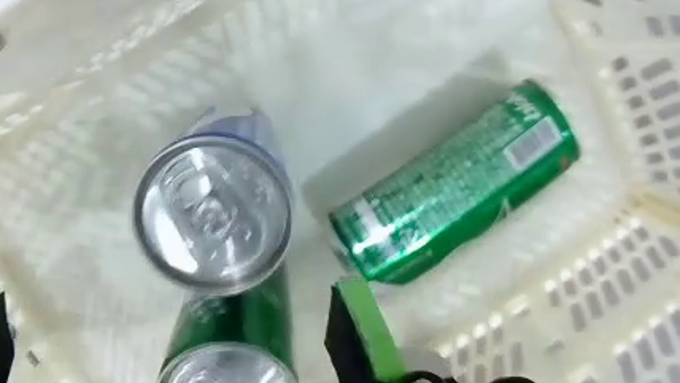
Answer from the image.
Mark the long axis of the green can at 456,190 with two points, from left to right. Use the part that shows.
346,261 and 563,113
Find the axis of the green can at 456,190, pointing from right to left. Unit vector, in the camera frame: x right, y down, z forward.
[-0.84, 0.53, 0.05]
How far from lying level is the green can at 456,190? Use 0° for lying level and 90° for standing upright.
2°.
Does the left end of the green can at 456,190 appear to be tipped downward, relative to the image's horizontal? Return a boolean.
True
